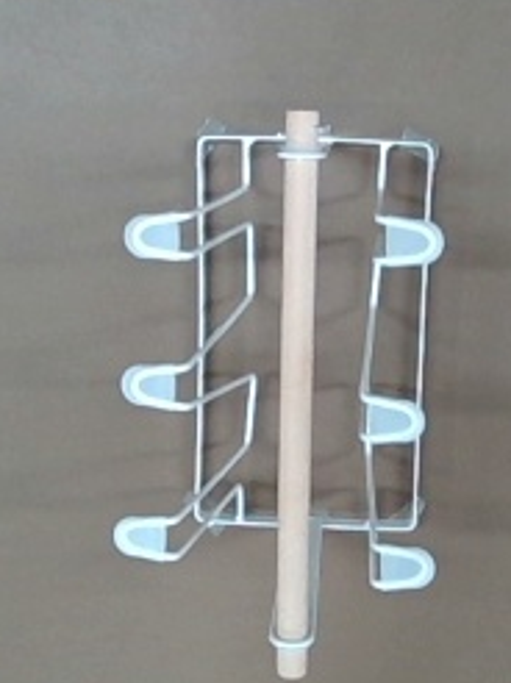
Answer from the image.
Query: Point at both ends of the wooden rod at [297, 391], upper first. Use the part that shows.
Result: [303, 112] and [291, 678]
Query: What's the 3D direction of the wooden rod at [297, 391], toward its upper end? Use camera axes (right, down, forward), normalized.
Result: [0.01, -0.98, -0.20]
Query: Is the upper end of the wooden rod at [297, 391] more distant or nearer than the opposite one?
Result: Nearer
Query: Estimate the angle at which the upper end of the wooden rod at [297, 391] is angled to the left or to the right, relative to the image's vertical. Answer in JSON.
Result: {"direction": "right", "degrees": 1}
